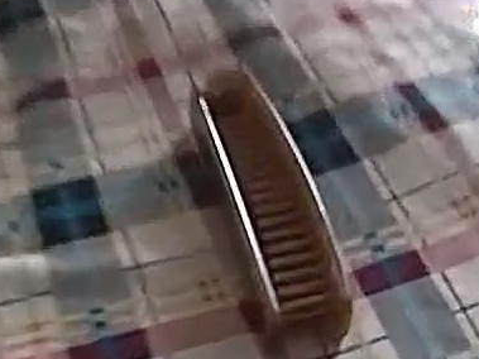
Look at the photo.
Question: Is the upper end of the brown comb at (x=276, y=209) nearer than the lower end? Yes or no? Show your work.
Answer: Ends: upper (x=222, y=74); lower (x=324, y=346)
Axis, lower to upper (right, down, forward): (-0.24, -0.68, 0.70)
Result: no

